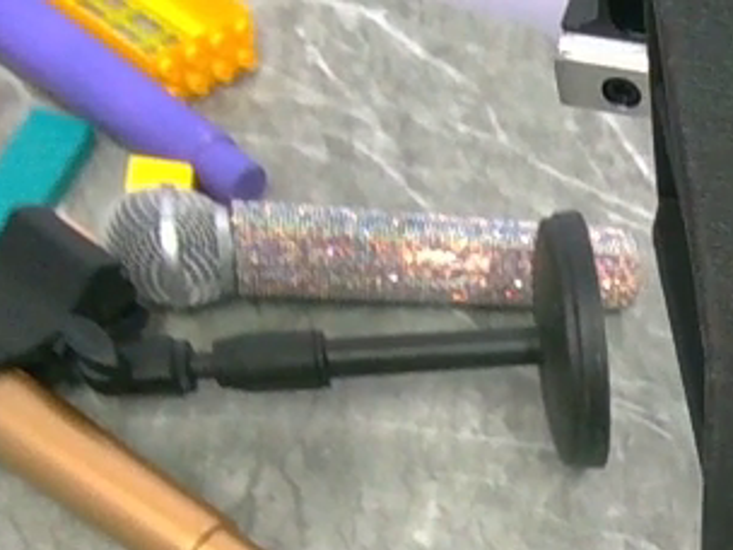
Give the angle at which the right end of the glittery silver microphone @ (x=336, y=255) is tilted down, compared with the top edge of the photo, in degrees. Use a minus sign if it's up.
2
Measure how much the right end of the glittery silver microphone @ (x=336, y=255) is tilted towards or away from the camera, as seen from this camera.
Away from the camera by 7 degrees.
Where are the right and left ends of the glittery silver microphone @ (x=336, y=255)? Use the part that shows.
(x=536, y=263) and (x=107, y=246)
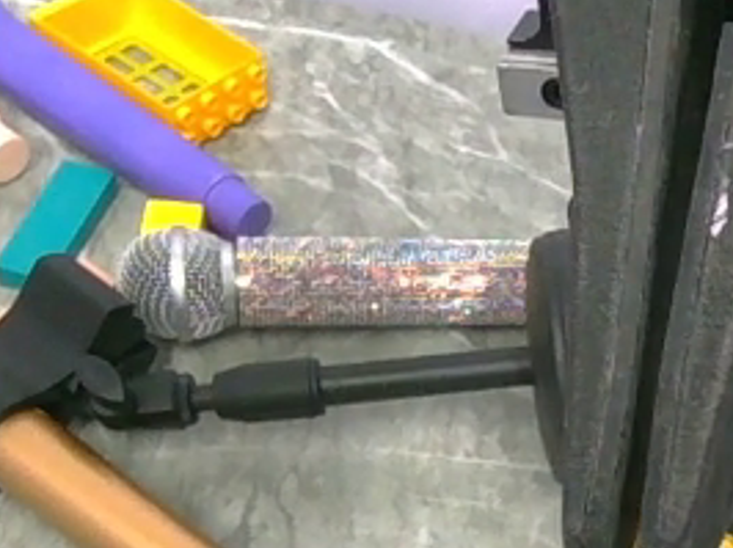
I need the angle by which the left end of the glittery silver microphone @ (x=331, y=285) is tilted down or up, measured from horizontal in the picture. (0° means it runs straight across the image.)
Up by 2 degrees.
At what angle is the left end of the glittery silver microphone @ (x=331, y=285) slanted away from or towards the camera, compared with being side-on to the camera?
Towards the camera by 6 degrees.
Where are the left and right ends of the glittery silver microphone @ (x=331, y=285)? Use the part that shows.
(x=116, y=279) and (x=527, y=290)
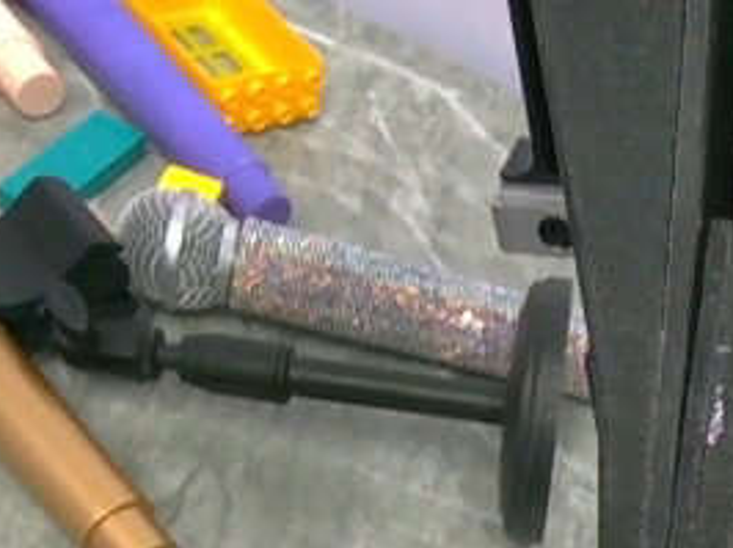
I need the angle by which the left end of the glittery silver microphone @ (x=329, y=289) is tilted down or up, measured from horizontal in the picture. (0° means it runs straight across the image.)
Up by 15 degrees.
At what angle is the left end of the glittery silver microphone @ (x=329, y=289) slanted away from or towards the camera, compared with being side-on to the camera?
Towards the camera by 3 degrees.
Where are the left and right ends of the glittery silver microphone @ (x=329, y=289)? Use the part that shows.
(x=119, y=232) and (x=518, y=340)
